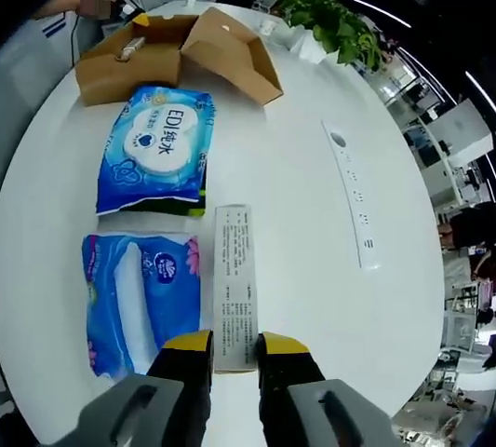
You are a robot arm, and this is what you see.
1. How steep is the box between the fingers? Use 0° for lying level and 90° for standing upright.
12°
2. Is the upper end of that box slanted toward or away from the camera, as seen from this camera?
away
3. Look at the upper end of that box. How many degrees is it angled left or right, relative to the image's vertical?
0°
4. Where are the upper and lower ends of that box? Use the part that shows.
236,205 and 234,372
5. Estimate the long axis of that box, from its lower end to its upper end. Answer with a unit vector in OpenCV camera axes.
(-0.02, -0.86, 0.50)
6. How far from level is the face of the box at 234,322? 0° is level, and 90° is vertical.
18°
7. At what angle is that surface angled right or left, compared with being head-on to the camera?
right by 4°
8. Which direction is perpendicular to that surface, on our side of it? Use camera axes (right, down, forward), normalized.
(0.12, -0.53, -0.84)
